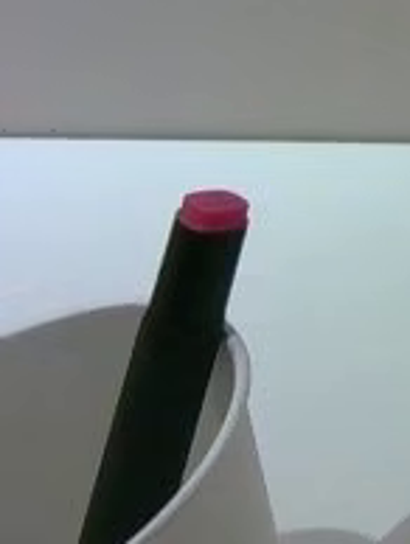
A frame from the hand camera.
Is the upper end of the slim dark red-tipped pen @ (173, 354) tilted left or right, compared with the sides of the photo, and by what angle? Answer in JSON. {"direction": "right", "degrees": 17}
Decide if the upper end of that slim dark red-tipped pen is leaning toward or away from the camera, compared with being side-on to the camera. toward
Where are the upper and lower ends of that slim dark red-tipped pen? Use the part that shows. (221, 190) and (116, 542)
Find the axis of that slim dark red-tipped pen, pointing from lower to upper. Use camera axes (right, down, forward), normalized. x=0.17, y=-0.93, z=-0.33
